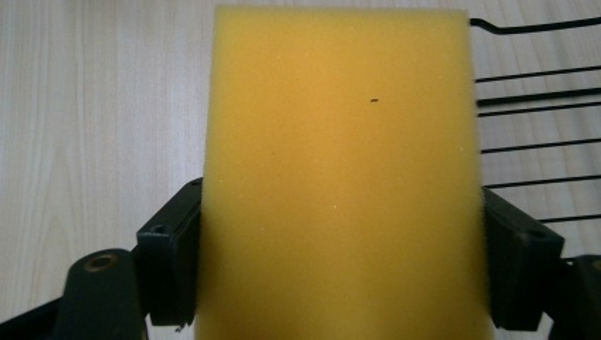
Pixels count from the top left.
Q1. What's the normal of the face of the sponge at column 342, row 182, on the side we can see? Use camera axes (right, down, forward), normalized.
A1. x=0.00, y=-0.08, z=-1.00

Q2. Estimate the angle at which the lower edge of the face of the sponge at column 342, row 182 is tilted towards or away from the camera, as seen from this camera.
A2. towards the camera by 3 degrees

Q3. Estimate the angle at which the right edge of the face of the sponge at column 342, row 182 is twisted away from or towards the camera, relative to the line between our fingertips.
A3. 0 degrees

